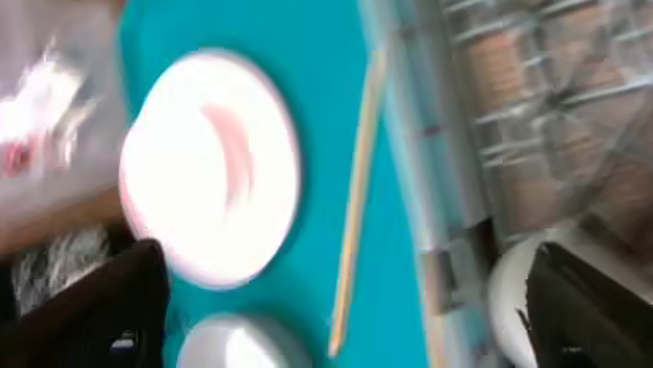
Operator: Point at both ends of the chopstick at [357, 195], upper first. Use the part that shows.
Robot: [377, 50] and [334, 358]
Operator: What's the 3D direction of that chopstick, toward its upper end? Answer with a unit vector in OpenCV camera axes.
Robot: (0.13, -0.96, -0.26)
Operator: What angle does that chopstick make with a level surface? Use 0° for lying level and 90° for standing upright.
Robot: 1 degree
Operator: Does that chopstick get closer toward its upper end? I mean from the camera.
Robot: Yes
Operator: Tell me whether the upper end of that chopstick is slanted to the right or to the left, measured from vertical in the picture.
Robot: To the right
